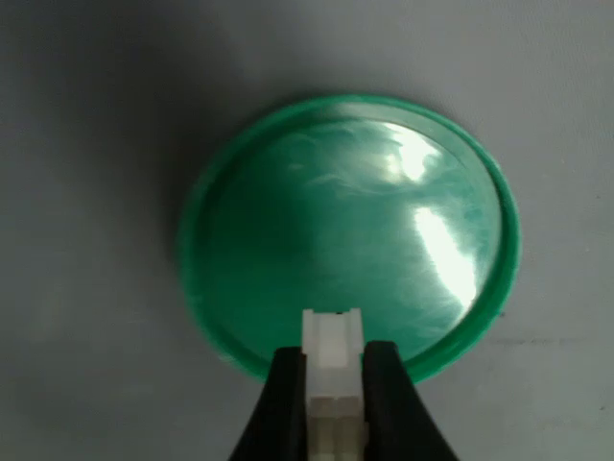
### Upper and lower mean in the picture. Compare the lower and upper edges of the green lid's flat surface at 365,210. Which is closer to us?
Upper

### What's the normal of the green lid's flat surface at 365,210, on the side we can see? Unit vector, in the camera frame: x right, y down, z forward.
x=-0.04, y=0.40, z=-0.91

